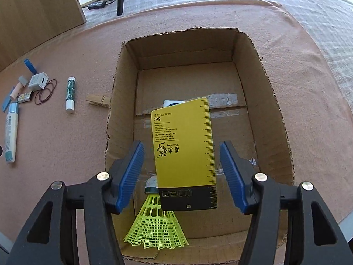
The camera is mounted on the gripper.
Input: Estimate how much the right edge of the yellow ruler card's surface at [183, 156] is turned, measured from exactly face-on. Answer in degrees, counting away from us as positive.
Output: -4
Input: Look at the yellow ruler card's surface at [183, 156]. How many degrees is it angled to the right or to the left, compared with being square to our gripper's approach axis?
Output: left by 6°
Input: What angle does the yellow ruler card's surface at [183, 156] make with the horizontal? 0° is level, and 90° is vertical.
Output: 15°
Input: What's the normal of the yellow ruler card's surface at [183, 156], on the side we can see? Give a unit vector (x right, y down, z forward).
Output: x=-0.12, y=-0.03, z=-0.99
